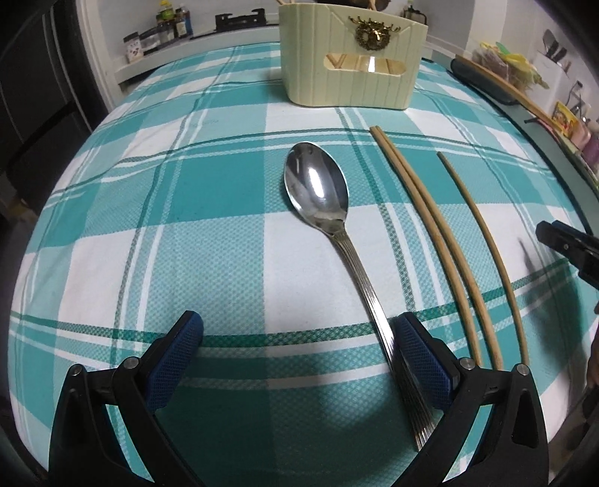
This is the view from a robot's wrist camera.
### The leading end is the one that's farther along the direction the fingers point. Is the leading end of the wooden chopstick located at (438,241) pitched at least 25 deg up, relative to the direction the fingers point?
yes

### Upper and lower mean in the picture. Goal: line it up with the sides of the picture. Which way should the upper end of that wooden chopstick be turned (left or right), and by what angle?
turn it 24 deg right

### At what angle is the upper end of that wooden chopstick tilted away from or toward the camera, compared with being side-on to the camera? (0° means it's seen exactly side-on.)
28 deg away

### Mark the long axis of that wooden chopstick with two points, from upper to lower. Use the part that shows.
(371,126) and (478,367)

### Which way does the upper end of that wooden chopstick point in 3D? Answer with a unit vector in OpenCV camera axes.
[-0.15, -0.85, 0.51]

